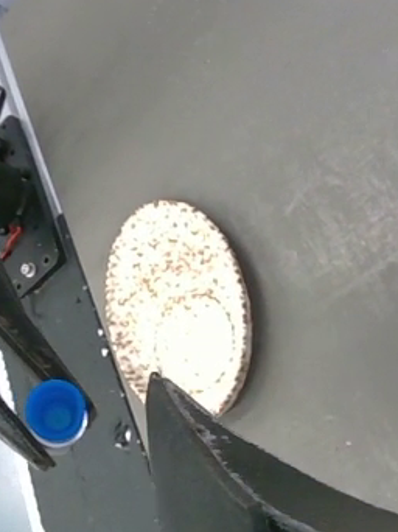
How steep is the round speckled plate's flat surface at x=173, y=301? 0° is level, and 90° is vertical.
1°

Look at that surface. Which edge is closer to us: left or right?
right

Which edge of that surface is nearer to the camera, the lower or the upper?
lower

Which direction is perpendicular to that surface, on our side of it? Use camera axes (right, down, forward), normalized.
x=-0.58, y=-0.23, z=-0.78

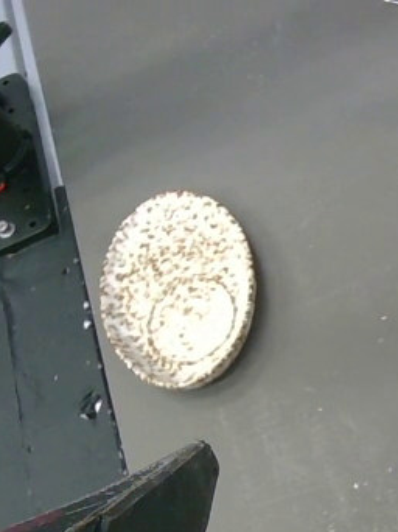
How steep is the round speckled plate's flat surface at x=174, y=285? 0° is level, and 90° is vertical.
1°

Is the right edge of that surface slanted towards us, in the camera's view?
yes

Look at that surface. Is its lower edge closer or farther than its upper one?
closer

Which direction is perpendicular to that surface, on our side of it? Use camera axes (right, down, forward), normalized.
x=-0.44, y=-0.52, z=-0.74

